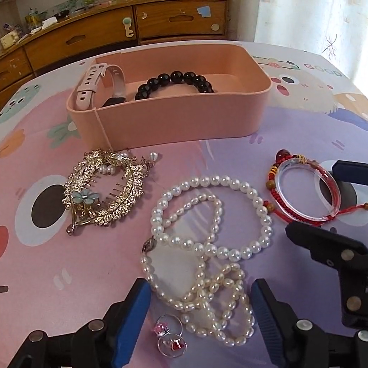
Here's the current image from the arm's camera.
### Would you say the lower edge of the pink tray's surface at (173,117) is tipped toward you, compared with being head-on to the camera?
no

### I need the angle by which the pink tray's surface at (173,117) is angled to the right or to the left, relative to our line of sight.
to the right by 4°

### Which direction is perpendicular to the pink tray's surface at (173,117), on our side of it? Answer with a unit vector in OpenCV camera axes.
x=0.10, y=0.82, z=-0.57

